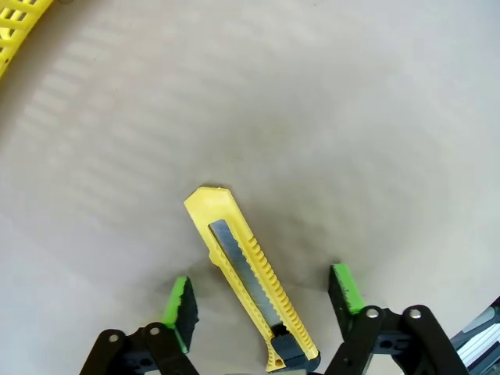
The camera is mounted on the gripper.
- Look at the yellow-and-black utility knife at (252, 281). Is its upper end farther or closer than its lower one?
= Closer.
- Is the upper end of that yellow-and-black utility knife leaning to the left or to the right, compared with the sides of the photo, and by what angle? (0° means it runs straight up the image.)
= Left by 30 degrees.
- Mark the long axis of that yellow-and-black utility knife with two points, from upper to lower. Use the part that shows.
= (201, 186) and (307, 373)
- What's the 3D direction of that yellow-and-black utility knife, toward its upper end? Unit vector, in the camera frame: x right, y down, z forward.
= (-0.43, -0.88, -0.22)
